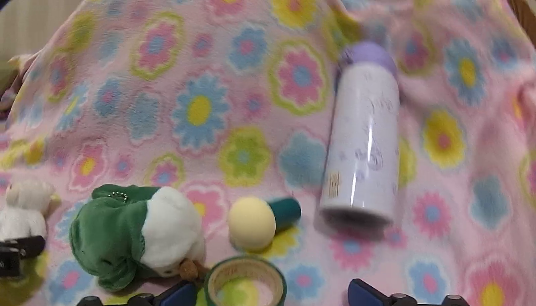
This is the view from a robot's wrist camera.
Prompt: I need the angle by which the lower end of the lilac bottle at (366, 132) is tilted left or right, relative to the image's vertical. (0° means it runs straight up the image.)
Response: Left by 5°.

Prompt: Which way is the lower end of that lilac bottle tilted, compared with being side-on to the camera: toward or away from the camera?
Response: Toward.

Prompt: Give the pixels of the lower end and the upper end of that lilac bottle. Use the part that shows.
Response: (354, 223) and (369, 41)

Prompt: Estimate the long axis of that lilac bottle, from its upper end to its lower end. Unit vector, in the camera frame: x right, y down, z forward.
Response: [-0.23, 0.88, -0.41]

